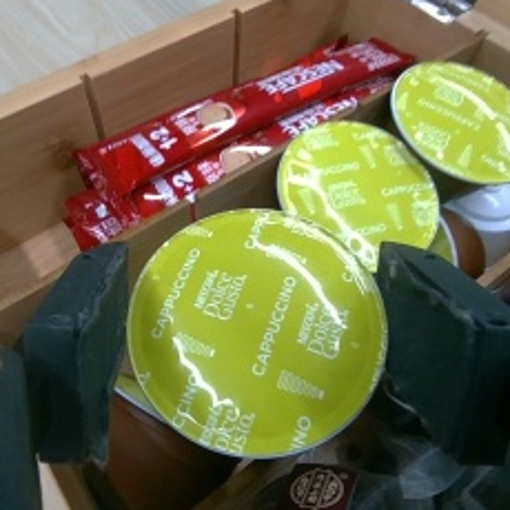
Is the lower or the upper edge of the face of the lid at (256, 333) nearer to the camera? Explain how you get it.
Normal (right, down, forward): x=-0.01, y=-0.31, z=-0.95
Result: lower
